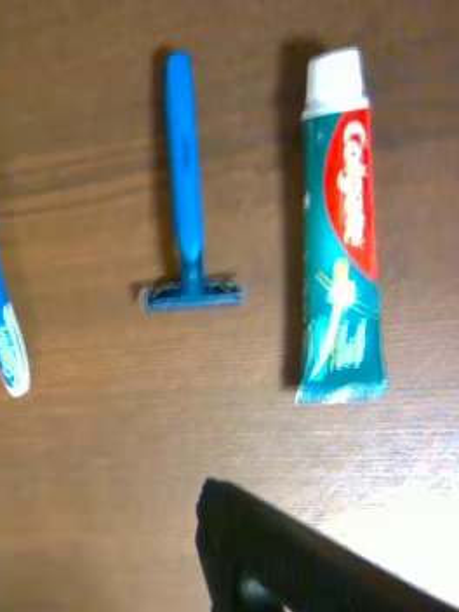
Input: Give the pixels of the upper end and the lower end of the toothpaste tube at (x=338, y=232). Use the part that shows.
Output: (x=332, y=52) and (x=344, y=405)
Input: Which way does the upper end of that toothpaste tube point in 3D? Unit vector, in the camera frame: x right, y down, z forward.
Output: [-0.06, -0.97, -0.23]
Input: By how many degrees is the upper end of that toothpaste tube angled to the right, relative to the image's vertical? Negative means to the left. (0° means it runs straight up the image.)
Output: -2
